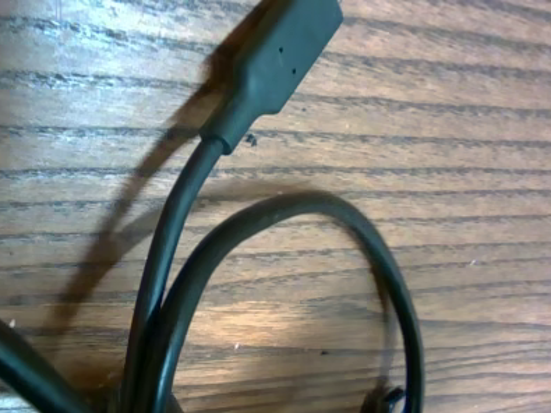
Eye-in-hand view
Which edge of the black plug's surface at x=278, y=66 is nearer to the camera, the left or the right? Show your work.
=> Normal (right, down, forward): x=0.65, y=0.26, z=-0.71
Result: Left.
